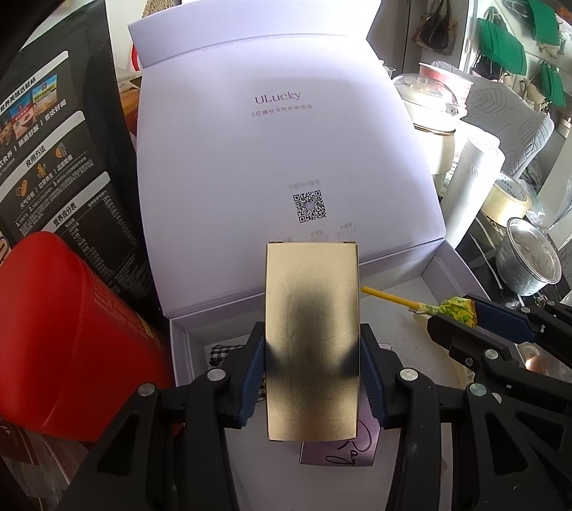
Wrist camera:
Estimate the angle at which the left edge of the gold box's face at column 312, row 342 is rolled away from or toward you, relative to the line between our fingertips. 1 degree toward.
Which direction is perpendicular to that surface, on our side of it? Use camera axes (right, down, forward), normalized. [-0.06, -0.26, -0.96]
